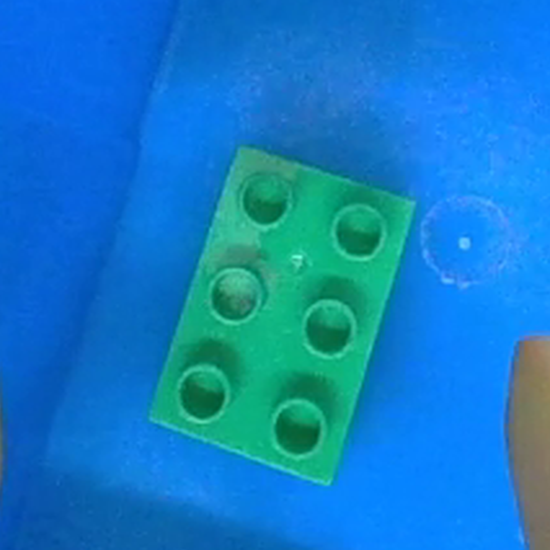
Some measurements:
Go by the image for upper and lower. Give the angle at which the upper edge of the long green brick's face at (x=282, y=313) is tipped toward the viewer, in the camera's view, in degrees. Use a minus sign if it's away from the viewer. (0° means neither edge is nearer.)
2

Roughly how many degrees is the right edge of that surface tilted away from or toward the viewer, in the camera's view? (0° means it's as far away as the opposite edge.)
5 degrees toward

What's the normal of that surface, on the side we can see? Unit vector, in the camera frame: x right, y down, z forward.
(-0.09, 0.00, -1.00)

